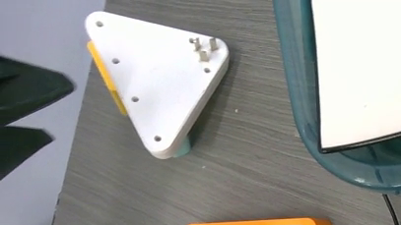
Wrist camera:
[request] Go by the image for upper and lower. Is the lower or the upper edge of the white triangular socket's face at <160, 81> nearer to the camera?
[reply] The lower edge.
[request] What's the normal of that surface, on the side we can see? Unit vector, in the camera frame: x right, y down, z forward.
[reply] x=-0.07, y=-0.39, z=-0.92
